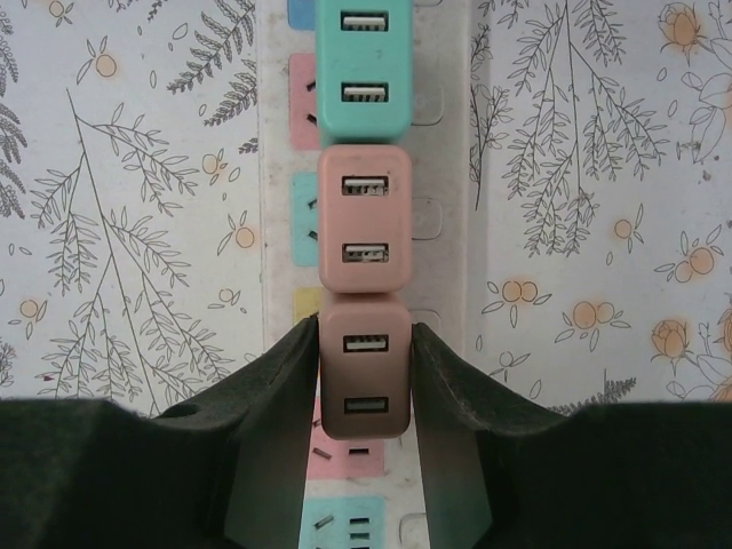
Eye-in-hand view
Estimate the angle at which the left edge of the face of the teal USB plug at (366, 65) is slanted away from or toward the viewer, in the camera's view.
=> Toward by 5°.
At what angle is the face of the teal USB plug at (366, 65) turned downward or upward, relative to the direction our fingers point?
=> Up by 43°.
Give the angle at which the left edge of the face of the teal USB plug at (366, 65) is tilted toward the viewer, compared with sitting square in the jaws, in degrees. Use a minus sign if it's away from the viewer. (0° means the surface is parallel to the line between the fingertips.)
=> 5
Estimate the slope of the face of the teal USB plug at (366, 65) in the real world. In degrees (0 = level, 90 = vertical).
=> 2°.
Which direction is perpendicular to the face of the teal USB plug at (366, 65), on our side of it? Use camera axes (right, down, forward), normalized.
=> [0.08, 0.13, -0.99]
